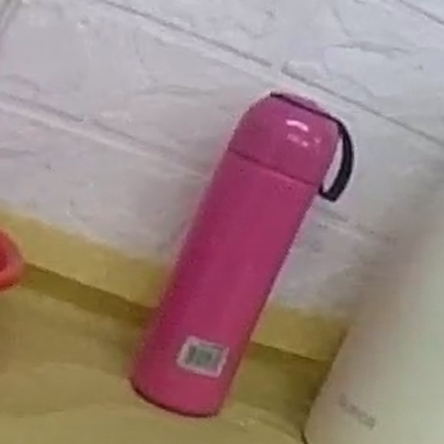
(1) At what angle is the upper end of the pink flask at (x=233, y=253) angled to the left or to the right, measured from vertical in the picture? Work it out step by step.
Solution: Ends: upper (x=314, y=103); lower (x=162, y=409)
Result: right by 27 degrees
